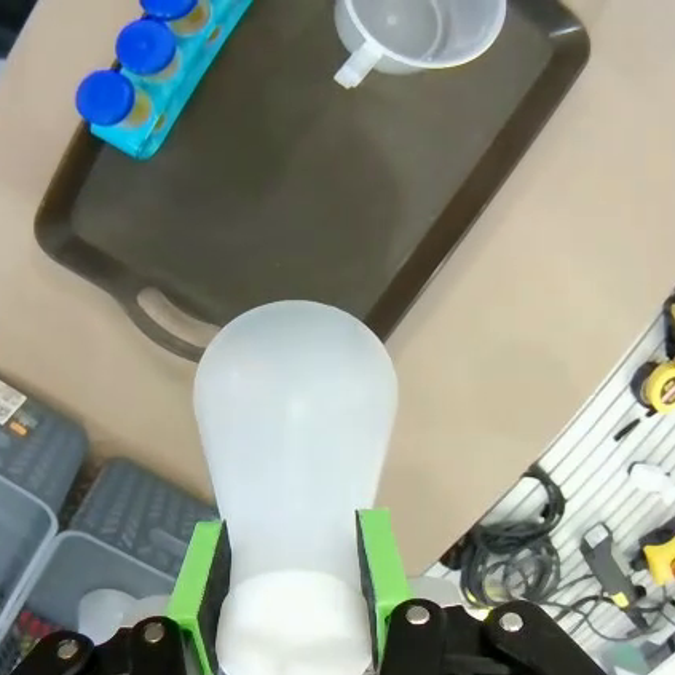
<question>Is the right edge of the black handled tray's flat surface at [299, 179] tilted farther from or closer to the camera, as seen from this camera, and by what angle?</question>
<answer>1 degree farther.</answer>
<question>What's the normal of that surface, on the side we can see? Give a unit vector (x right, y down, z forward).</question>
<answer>[0.07, 0.38, -0.92]</answer>
